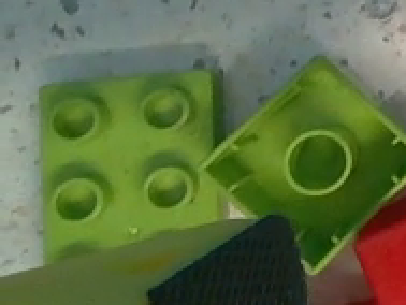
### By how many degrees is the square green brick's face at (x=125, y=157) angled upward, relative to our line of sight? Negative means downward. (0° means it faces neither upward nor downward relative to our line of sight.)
-5

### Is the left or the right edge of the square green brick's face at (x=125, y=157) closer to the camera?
right

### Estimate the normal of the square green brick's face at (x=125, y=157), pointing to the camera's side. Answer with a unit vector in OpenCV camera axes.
[-0.24, 0.08, -0.97]

